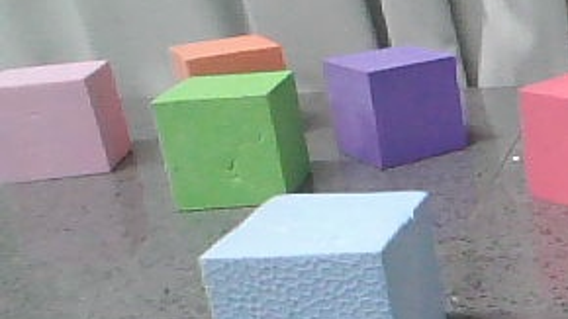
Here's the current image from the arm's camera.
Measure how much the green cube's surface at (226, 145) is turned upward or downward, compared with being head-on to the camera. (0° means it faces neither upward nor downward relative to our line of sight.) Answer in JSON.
{"direction": "down", "degrees": 19}
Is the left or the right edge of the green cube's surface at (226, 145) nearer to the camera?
right
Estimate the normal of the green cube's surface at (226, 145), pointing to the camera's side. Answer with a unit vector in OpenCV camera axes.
[-0.23, 0.32, -0.92]
